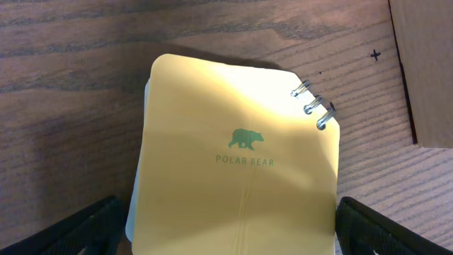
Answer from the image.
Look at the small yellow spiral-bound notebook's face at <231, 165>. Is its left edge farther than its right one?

no

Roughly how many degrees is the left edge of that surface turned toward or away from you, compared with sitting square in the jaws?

10 deg toward

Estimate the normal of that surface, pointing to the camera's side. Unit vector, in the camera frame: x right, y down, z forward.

(0.16, -0.10, -0.98)

